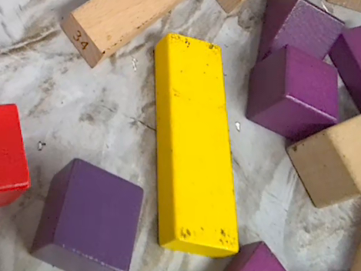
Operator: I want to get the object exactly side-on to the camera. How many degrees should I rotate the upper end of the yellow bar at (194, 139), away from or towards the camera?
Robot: Turn it 17 deg towards the camera
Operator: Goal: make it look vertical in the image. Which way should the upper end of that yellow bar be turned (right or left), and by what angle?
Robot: Turn it 4 deg right
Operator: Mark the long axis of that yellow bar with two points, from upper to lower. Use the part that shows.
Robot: (186, 33) and (202, 256)
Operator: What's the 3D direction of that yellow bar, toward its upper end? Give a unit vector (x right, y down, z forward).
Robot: [-0.04, -0.96, 0.28]
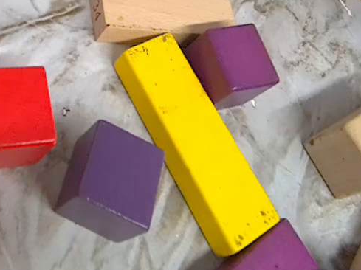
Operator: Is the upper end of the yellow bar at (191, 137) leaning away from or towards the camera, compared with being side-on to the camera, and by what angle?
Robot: 1 deg towards
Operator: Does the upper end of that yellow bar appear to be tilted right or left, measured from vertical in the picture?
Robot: Left
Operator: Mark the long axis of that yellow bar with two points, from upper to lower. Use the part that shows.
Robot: (140, 42) and (249, 245)
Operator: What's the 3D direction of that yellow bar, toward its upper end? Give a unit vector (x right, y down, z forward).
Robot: [-0.48, -0.88, 0.00]
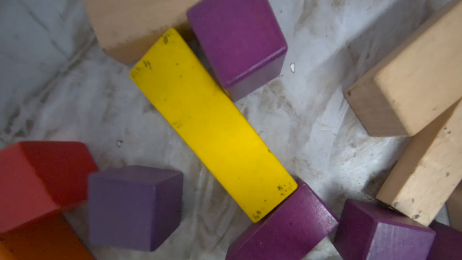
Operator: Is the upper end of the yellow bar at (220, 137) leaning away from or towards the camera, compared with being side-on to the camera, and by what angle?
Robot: 8 deg away
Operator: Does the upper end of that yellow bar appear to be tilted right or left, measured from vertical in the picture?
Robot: Left
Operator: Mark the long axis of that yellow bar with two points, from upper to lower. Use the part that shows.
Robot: (148, 45) and (275, 208)
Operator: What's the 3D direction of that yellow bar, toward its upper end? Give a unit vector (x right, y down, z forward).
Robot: [-0.63, -0.77, 0.11]
